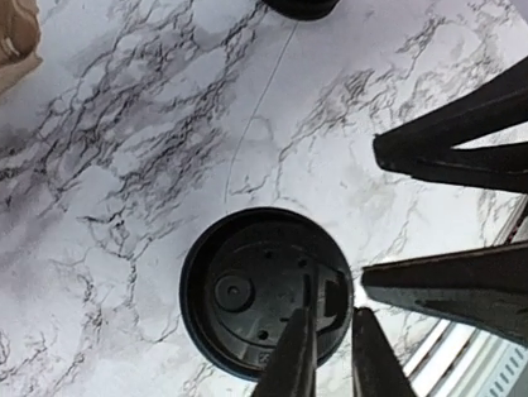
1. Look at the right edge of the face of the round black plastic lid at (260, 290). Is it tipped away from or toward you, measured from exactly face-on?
away
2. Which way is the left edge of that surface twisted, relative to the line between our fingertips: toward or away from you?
toward
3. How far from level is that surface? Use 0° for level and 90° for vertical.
7°
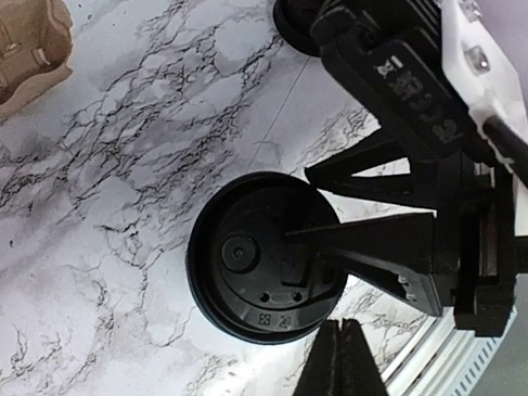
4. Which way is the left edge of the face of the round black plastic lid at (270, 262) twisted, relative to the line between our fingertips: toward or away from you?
toward
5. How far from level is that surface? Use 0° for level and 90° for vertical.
2°
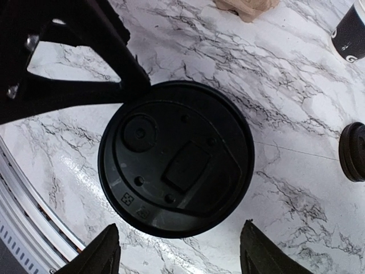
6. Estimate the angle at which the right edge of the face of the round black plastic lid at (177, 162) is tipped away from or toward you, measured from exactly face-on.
toward by 5°
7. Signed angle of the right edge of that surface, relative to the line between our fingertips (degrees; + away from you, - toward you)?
-5
